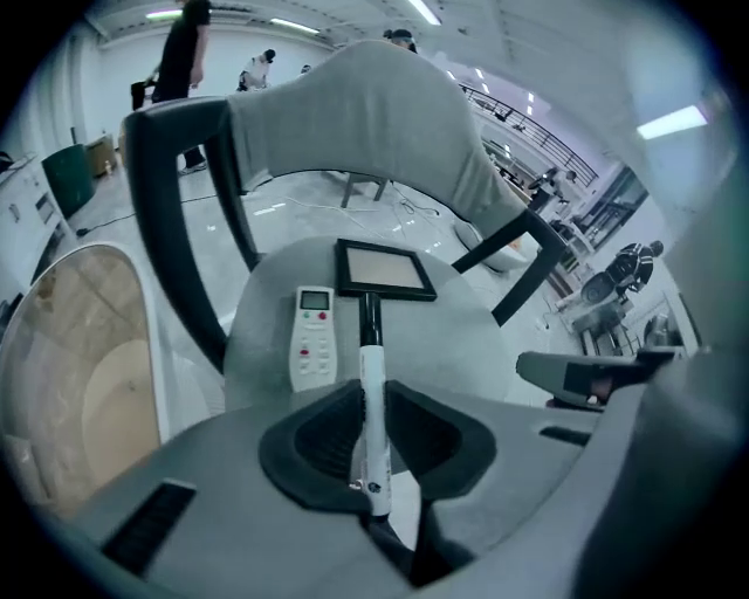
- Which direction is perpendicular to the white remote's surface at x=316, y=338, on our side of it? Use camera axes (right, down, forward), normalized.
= (0.29, -0.64, -0.71)
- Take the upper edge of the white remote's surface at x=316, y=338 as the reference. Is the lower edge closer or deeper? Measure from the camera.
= closer
